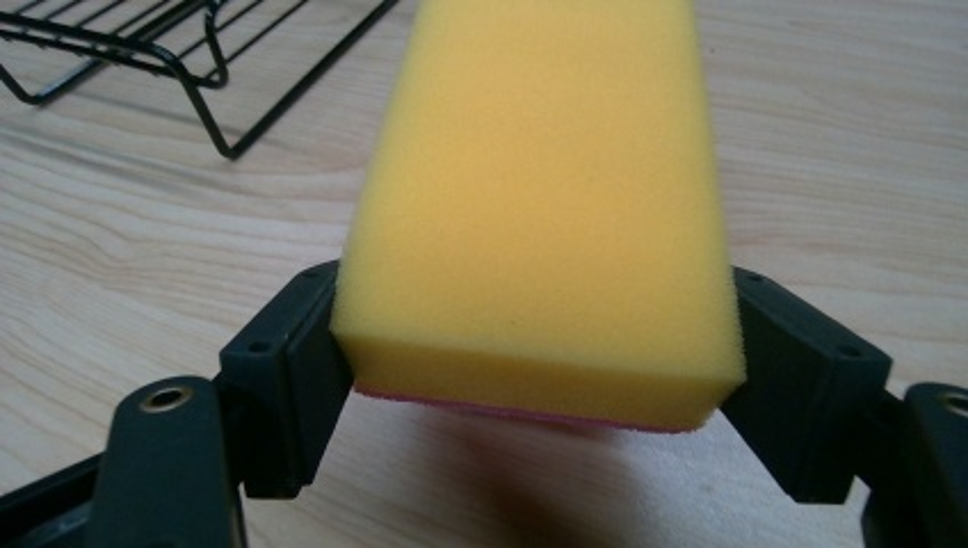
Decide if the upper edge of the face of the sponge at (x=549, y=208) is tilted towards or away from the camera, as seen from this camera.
Away.
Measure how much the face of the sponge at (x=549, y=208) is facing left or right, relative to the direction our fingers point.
Right by 1°.
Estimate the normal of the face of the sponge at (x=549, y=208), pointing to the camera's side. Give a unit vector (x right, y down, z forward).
[0.03, -0.44, -0.90]
